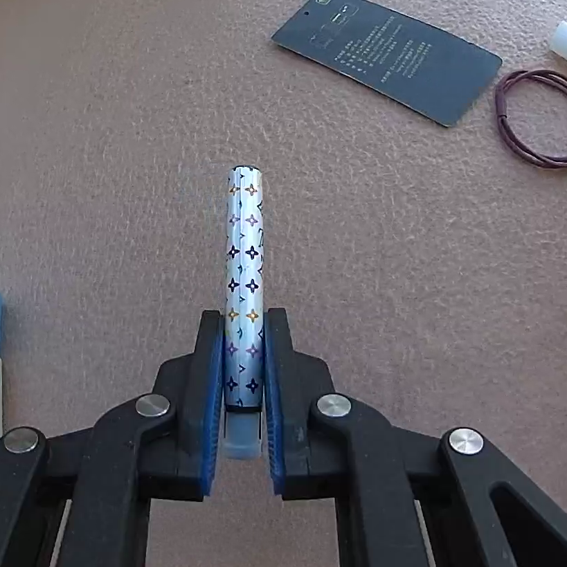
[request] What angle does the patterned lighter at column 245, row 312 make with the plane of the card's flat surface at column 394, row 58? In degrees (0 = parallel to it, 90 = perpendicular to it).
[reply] 9 degrees
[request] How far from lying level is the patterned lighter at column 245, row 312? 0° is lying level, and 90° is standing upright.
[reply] 9 degrees
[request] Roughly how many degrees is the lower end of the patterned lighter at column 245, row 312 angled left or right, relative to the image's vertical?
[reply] 1 degree left
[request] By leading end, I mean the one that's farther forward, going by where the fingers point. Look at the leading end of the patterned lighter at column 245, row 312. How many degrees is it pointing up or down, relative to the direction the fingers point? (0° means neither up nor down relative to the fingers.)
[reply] 45 degrees up
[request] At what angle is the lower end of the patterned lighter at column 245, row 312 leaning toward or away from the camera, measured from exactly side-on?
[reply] 19 degrees toward
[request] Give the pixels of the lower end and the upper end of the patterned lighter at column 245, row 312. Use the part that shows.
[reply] column 241, row 458 and column 247, row 166
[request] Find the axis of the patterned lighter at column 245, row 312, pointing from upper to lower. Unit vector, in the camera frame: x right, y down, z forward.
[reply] [0.02, 0.93, -0.36]
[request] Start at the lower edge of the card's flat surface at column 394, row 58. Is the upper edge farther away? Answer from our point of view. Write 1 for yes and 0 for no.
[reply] 1
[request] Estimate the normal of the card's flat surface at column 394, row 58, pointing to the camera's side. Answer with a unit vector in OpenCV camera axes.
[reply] [-0.15, -0.20, -0.97]
